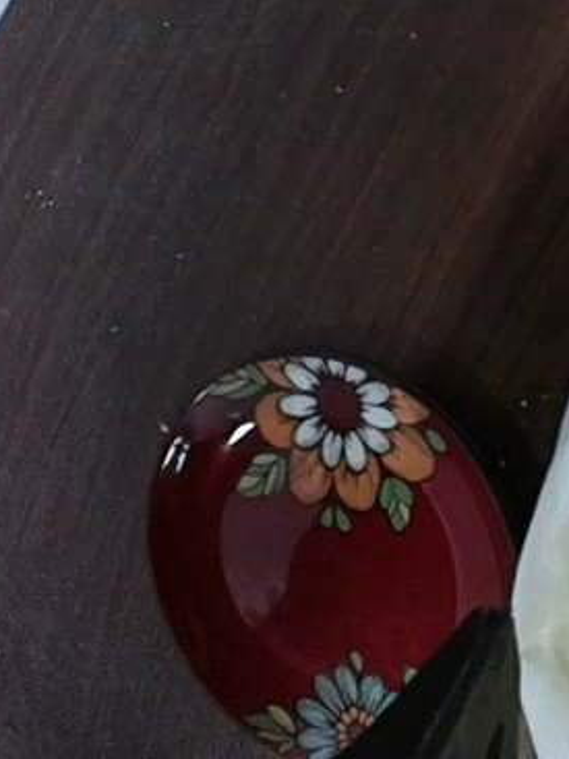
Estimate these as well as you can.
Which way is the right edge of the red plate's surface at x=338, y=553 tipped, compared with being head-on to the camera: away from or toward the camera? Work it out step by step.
Normal (right, down, forward): x=-0.53, y=-0.02, z=-0.85
Result: Toward the camera.

